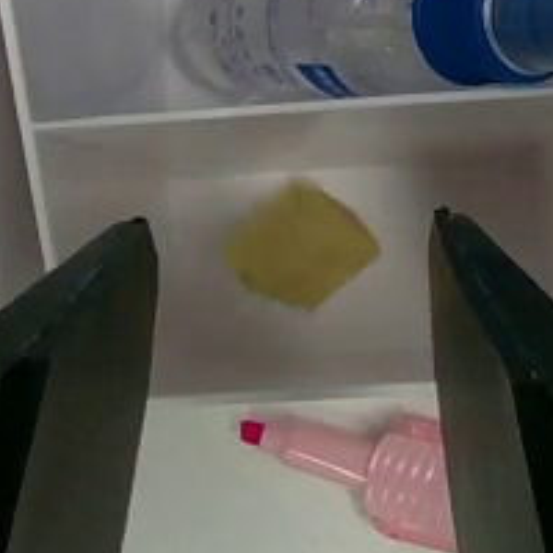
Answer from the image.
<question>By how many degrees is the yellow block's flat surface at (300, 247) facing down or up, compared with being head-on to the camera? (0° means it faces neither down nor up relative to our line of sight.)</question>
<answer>down by 1 deg</answer>
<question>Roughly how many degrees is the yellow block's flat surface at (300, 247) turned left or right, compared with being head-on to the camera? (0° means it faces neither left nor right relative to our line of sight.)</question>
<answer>left by 6 deg</answer>
